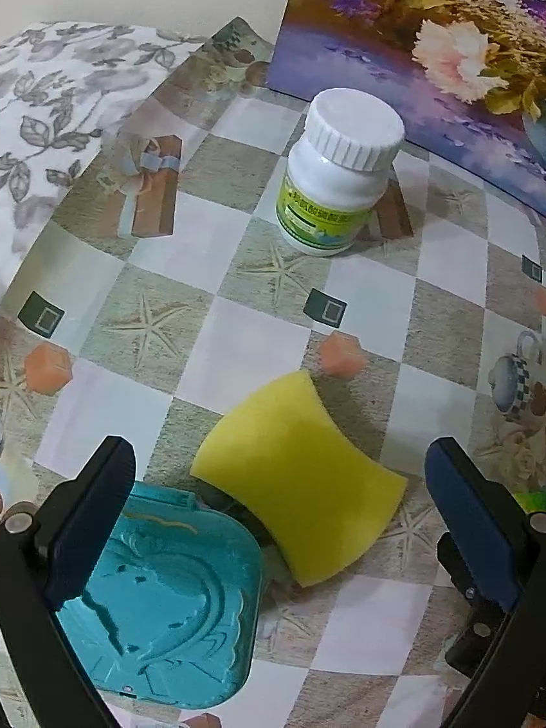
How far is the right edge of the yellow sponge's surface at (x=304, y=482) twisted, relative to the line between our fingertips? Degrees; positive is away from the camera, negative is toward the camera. 10
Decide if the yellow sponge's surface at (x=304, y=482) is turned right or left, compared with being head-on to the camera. right
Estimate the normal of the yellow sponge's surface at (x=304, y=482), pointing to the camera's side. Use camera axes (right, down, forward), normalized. [0.18, -0.26, -0.95]
